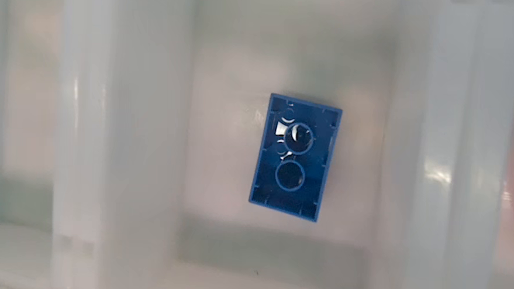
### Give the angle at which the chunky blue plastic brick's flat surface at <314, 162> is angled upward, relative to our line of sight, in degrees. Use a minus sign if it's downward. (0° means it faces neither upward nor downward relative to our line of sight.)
-7

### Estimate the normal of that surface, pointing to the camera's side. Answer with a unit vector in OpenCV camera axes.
x=-0.13, y=0.08, z=-0.99

